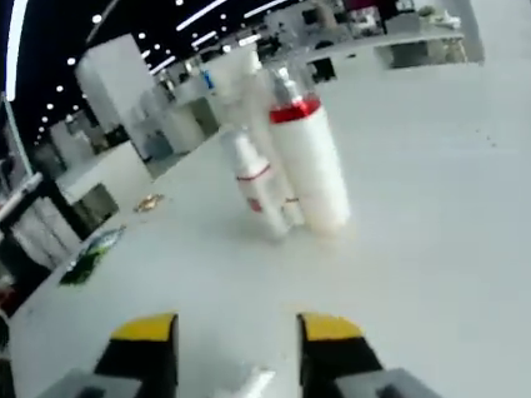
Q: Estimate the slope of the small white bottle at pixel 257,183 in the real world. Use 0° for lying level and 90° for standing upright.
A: 82 deg.
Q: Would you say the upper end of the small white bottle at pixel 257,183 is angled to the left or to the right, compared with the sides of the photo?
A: Left.
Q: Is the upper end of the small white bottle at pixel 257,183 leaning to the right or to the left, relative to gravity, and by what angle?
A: 0 deg.
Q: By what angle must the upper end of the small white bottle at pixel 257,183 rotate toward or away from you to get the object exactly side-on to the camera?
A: Turn it 19 deg away from me.
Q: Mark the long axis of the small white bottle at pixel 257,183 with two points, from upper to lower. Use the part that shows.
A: 233,129 and 281,237
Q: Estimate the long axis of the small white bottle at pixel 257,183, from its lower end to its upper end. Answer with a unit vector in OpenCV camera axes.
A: x=-0.37, y=-0.85, z=-0.36
